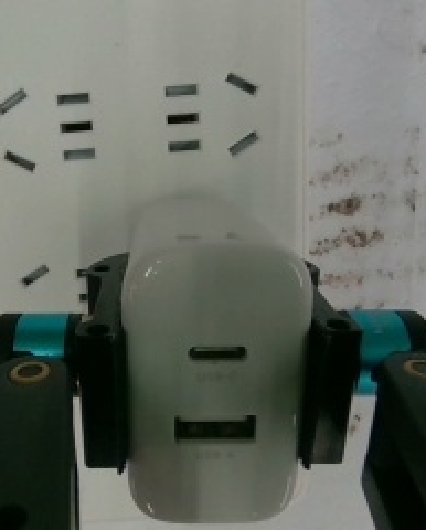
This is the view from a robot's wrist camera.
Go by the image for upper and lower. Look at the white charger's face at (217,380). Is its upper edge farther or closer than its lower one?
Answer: closer
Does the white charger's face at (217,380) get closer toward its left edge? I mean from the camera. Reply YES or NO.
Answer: YES
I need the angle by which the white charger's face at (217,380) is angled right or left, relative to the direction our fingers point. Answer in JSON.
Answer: {"direction": "none", "degrees": 0}
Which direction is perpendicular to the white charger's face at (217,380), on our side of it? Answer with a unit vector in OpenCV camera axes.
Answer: [0.14, 0.25, -0.96]
